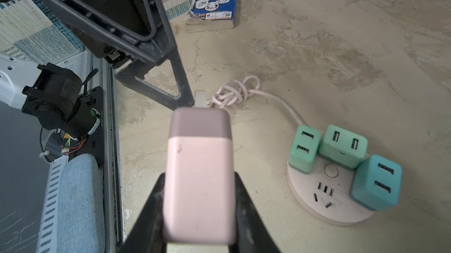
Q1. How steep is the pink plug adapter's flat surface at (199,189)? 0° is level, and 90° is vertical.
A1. 19°

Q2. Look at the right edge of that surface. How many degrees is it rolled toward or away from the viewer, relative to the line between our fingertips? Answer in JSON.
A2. {"direction": "toward", "degrees": 3}

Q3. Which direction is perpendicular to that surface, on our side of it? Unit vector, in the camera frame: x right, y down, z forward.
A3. [0.09, -0.22, -0.97]

